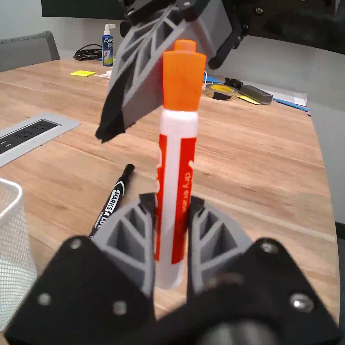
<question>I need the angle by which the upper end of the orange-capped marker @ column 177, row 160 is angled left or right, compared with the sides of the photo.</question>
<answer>5° right</answer>
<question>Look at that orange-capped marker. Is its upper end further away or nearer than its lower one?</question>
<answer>nearer</answer>
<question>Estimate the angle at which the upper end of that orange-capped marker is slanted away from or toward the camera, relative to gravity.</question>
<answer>15° away</answer>
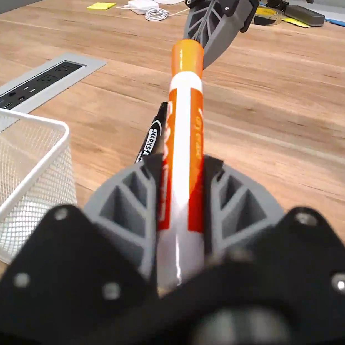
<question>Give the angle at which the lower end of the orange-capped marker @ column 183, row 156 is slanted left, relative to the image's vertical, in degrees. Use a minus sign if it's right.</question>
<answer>3</answer>
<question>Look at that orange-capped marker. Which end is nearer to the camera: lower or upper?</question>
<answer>lower</answer>
